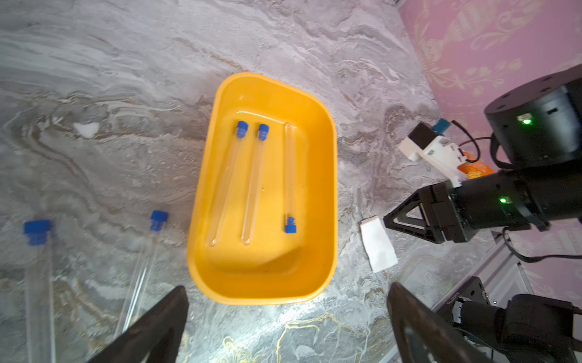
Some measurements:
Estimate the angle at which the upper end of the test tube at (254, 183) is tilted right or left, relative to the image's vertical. 7 degrees right.
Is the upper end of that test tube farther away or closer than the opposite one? Farther away.
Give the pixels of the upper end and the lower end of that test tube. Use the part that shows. (262, 123) and (247, 244)
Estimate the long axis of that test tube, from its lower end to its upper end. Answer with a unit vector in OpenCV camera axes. x=0.08, y=-0.95, z=0.29
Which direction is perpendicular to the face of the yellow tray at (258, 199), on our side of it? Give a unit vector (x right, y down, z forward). x=0.44, y=-0.24, z=-0.87
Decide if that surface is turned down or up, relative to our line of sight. Up.
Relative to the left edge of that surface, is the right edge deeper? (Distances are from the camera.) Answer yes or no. Yes.
